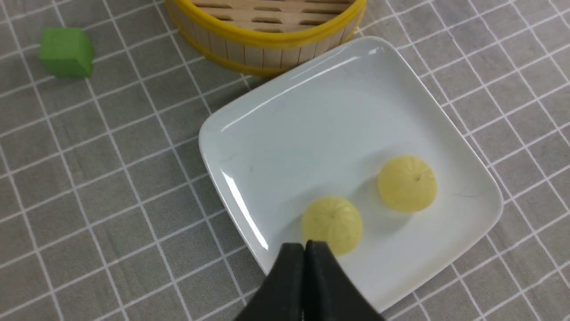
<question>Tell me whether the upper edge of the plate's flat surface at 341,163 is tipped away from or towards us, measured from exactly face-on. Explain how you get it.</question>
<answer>Normal (right, down, forward): x=0.09, y=-0.30, z=-0.95
Result: away</answer>
